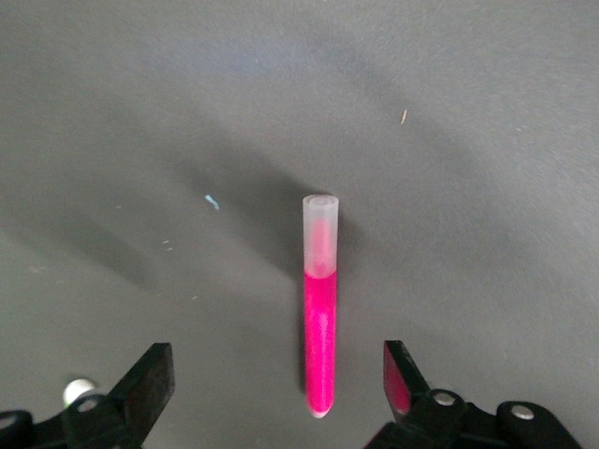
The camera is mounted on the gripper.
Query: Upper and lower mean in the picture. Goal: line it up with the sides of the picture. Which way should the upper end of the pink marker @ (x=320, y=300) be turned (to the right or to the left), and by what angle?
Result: 0 deg
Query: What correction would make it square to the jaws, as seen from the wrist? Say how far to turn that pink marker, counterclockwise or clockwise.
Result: 0 deg
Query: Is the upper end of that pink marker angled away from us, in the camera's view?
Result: no
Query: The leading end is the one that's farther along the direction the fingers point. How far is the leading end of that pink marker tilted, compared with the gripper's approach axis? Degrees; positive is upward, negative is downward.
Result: -71
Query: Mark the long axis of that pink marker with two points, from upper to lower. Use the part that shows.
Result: (x=319, y=195) and (x=321, y=417)
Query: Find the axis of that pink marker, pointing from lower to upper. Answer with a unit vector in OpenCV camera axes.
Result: (-0.03, -0.91, -0.40)
